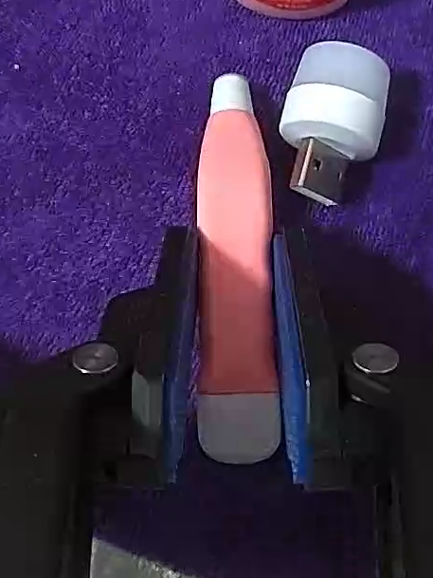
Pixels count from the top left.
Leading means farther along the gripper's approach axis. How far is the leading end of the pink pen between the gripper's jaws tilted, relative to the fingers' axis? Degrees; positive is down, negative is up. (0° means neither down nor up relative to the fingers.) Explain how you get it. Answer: Ends: upper (230, 74); lower (242, 463)
Axis, lower to upper (right, down, forward): x=-0.01, y=-0.96, z=0.26
Fingers: x=0.03, y=-0.56, z=0.83
Result: -41
